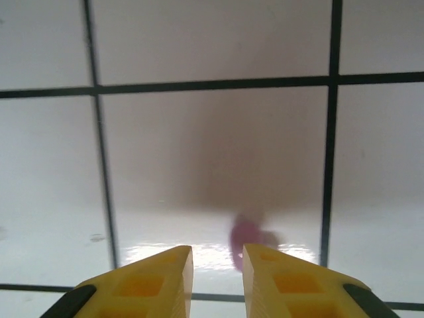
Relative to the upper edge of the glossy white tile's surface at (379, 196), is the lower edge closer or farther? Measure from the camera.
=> farther
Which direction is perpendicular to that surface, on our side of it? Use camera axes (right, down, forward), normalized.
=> (-0.11, 0.18, -0.98)
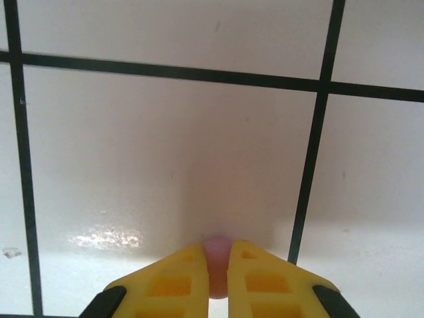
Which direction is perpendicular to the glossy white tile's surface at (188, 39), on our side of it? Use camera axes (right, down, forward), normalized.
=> (0.04, 0.24, -0.97)
